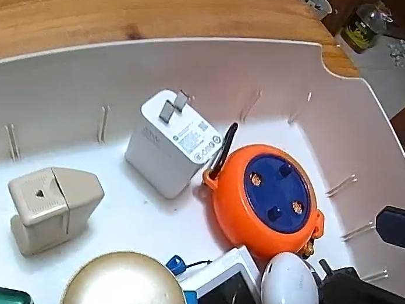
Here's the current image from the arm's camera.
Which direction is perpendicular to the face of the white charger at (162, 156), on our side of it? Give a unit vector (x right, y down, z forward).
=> [-0.56, 0.55, -0.62]
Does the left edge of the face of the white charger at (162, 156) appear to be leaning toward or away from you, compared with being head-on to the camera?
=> Away.
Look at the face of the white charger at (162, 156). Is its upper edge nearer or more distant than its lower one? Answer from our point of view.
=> Nearer.
